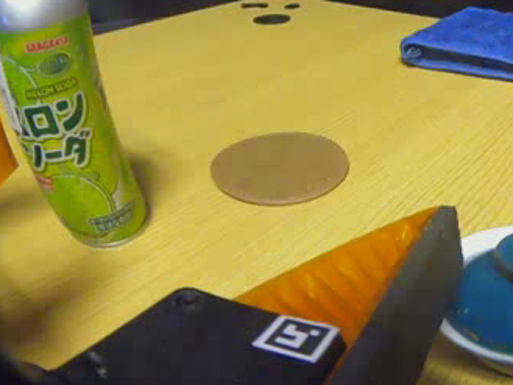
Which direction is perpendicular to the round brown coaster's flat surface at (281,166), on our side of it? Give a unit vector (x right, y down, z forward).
[-0.17, -0.81, -0.56]
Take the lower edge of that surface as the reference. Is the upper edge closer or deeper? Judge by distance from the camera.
deeper
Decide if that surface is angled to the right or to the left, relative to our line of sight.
left
